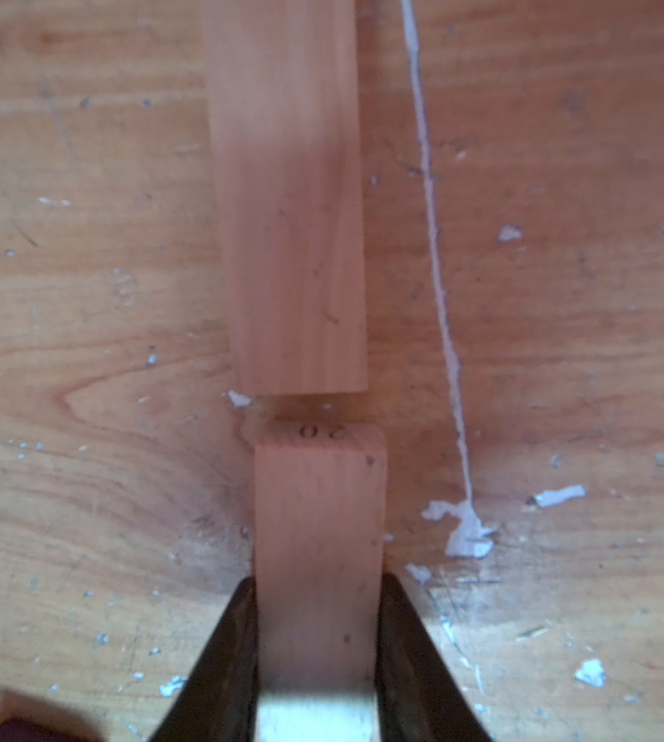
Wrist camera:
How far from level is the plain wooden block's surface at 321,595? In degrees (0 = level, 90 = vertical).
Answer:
6 degrees.
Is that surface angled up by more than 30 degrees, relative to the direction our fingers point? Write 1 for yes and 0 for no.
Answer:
0
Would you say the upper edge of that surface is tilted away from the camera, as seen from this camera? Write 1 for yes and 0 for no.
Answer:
0
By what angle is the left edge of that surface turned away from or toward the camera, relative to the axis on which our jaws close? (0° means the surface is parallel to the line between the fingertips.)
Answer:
Away by 4 degrees.
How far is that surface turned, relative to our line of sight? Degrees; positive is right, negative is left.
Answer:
-6
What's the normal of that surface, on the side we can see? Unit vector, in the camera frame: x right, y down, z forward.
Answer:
(-0.06, 0.12, -0.99)
